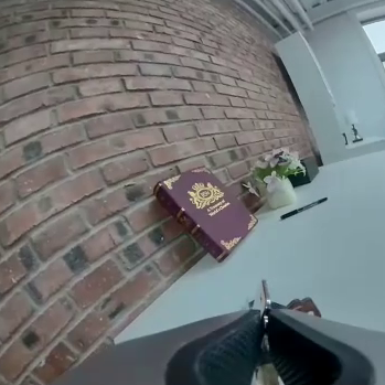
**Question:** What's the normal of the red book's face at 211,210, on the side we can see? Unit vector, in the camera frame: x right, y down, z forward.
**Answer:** x=0.30, y=-0.64, z=-0.71

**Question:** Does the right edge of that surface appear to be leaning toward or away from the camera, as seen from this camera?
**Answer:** away from the camera

